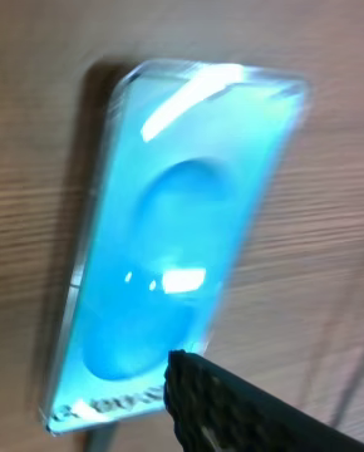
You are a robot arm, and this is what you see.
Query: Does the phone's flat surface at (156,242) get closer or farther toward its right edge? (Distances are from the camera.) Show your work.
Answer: Normal (right, down, forward): (0.65, 0.42, -0.64)
Result: Farther.
